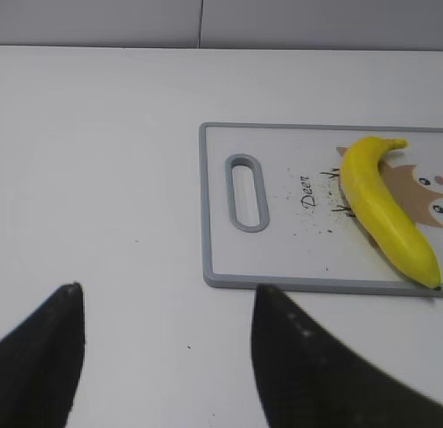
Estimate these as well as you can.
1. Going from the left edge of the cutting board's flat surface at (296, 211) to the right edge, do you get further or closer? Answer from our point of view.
further
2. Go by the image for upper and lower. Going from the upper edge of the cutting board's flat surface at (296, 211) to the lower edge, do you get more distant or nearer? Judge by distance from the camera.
nearer
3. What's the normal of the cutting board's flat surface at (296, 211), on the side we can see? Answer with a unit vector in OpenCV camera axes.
[0.11, -0.65, -0.76]
